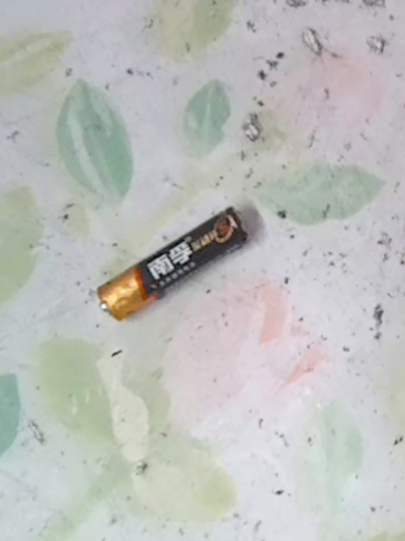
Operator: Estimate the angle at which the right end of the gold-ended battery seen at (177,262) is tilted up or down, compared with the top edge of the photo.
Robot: 33° up
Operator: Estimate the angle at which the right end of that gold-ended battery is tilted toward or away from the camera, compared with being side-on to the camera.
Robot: 7° toward the camera
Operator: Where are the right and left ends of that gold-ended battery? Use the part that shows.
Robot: (246,217) and (104,310)
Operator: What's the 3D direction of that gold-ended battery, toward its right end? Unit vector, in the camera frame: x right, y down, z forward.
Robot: (0.83, -0.55, -0.10)
